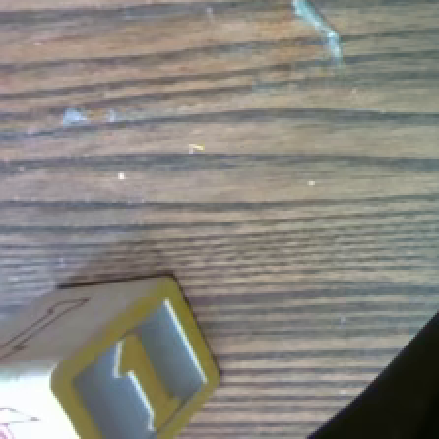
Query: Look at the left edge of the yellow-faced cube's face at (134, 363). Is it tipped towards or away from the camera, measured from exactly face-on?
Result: towards
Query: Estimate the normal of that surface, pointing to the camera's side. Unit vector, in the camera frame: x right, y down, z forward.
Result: x=0.75, y=-0.09, z=-0.66
